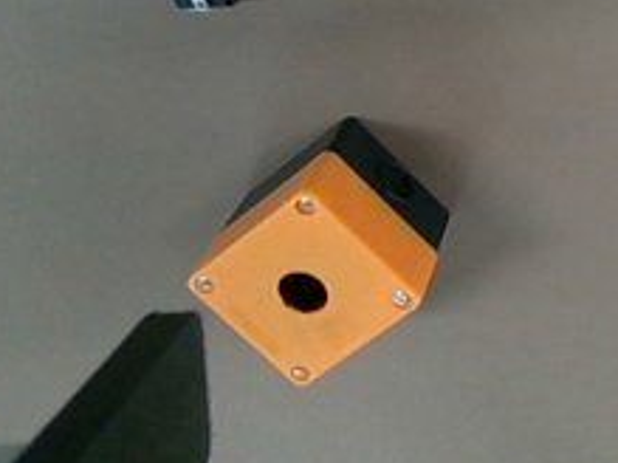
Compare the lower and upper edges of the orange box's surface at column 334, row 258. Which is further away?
lower
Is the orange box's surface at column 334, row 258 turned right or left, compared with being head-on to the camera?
left
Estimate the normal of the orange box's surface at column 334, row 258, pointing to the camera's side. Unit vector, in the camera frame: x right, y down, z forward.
(-0.34, 0.55, -0.76)
